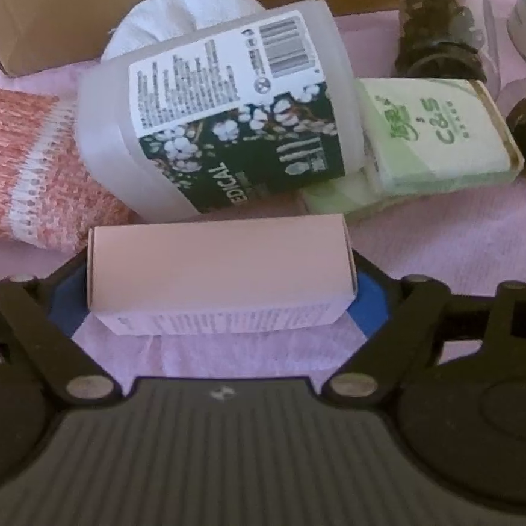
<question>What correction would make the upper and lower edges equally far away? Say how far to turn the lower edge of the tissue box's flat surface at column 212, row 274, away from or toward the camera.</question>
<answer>turn it away from the camera by 16 deg</answer>
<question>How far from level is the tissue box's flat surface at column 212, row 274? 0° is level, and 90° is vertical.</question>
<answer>3 deg</answer>
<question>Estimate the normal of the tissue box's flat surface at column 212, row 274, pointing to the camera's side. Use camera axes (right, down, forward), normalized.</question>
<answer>(0.03, -0.29, -0.95)</answer>
